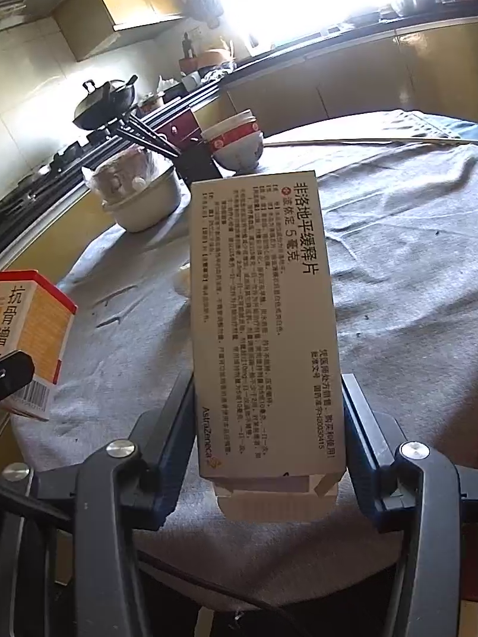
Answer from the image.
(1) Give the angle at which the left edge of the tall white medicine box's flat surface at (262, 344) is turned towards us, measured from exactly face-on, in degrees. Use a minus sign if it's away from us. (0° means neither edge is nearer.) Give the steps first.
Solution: Normal (right, down, forward): (-0.18, -0.21, -0.96)
Result: -7
